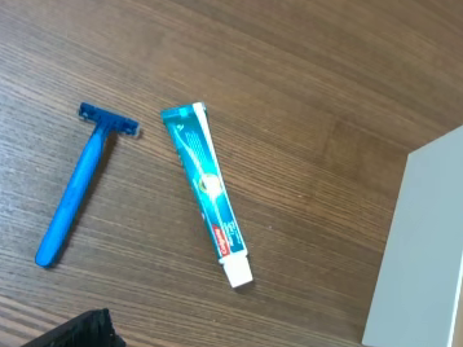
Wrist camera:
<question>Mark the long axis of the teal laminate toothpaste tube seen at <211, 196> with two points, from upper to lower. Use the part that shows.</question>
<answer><179, 106> and <243, 284></answer>
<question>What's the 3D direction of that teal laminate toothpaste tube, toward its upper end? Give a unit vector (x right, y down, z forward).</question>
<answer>(-0.33, -0.90, 0.28)</answer>
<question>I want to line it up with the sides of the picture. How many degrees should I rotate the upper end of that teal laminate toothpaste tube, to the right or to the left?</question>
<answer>turn it 20° right</answer>
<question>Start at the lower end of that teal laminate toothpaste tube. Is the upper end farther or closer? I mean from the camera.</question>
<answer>farther</answer>
